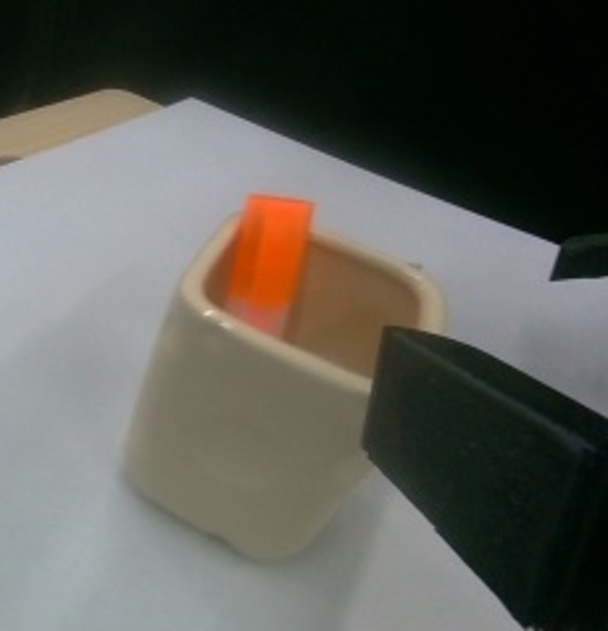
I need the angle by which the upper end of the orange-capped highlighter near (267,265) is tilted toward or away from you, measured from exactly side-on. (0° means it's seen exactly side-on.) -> 6 degrees toward
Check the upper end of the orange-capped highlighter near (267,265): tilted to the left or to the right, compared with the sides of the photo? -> Right
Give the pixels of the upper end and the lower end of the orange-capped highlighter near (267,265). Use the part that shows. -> (279,198) and (254,330)
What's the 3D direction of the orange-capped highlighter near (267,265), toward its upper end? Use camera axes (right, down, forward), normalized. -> [0.19, -0.97, -0.18]
